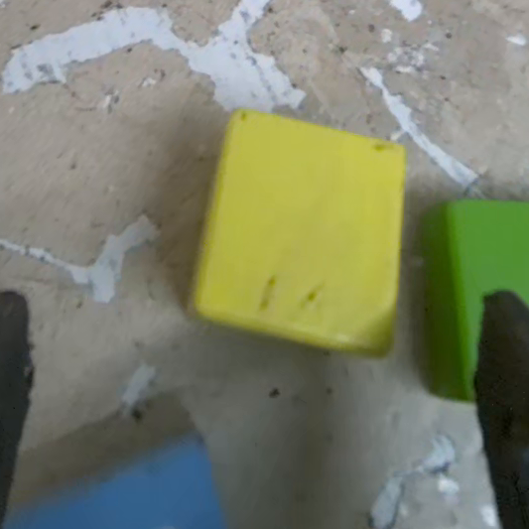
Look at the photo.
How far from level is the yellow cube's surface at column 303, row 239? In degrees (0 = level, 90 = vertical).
1 degree.
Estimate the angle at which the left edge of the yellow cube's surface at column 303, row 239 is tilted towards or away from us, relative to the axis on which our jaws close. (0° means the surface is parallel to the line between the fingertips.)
7 degrees towards us.
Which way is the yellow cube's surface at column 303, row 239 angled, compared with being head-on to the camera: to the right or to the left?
To the right.
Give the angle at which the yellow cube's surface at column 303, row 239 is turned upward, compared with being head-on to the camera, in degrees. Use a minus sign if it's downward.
7
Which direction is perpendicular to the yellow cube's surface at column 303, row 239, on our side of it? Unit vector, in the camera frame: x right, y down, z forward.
[0.14, -0.09, -0.99]
